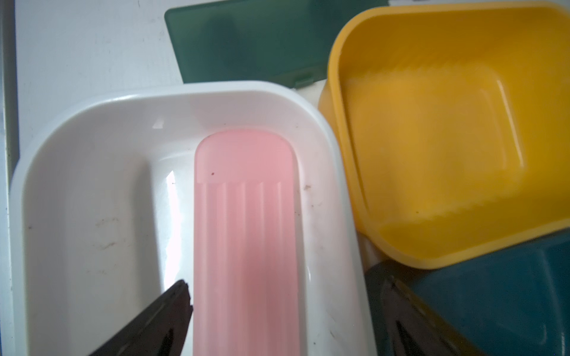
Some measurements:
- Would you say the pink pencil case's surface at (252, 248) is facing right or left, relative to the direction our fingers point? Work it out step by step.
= Normal (right, down, forward): (0.19, -0.09, -0.98)
Fingers: (0.01, -0.45, 0.89)
Result: right
